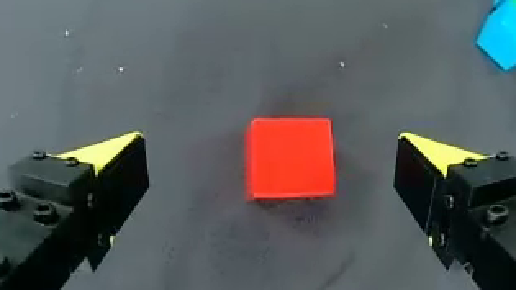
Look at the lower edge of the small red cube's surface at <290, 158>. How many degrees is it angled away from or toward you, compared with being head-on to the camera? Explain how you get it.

Normal (right, down, forward): (0.10, -0.16, -0.98)
Result: 7 degrees toward

